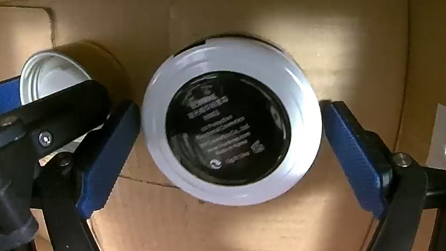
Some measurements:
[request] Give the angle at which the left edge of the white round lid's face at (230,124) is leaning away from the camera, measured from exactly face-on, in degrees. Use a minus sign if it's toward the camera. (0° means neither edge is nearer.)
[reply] 7
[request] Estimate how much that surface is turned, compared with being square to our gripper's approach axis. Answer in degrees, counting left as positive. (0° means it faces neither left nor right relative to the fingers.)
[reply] 7
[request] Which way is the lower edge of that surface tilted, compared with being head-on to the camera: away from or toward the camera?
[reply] Away.
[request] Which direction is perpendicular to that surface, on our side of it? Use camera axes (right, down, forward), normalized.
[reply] [-0.15, 0.36, -0.92]
